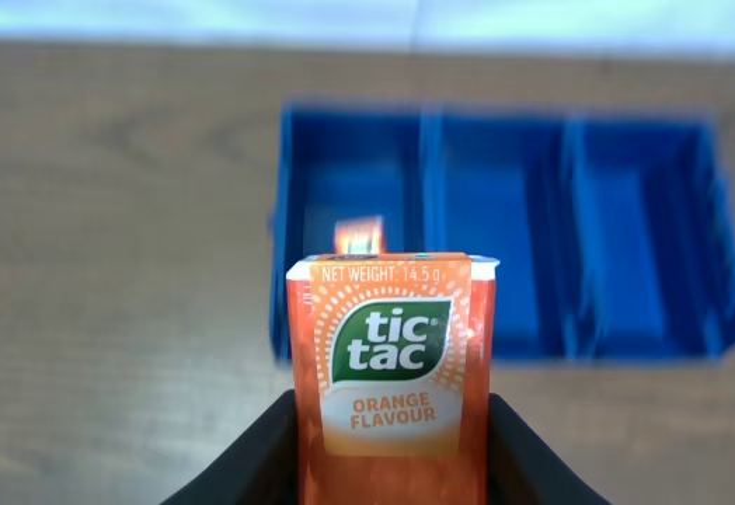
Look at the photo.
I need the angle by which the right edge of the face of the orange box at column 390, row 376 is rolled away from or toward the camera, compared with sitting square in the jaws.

Away by 2 degrees

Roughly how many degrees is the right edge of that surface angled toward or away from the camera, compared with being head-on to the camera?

Toward by 1 degree

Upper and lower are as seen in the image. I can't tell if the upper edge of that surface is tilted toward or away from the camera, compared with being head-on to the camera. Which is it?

Toward

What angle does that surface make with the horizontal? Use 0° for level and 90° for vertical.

22 degrees

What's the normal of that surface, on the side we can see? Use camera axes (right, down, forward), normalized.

(-0.07, 0.07, -0.99)

